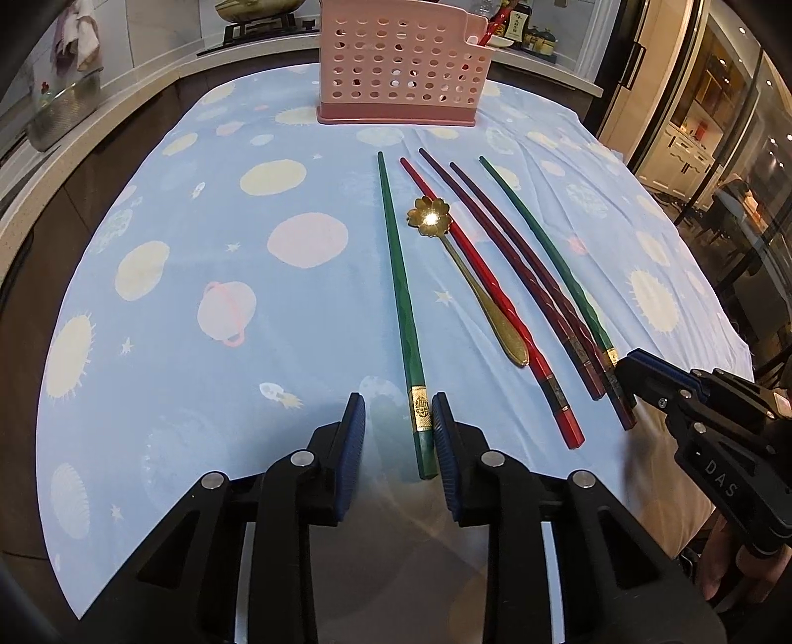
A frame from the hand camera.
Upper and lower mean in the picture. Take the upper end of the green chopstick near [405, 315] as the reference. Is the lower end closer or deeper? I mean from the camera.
closer
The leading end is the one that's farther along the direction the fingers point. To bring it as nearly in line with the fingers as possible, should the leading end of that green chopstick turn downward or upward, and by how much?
turn it 44° downward
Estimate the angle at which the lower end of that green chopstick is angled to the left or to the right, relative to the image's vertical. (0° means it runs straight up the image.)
9° to the right
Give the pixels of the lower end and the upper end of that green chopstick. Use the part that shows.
[429, 478] and [379, 151]
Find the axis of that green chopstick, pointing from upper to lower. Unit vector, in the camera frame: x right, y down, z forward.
[0.11, 0.86, -0.51]
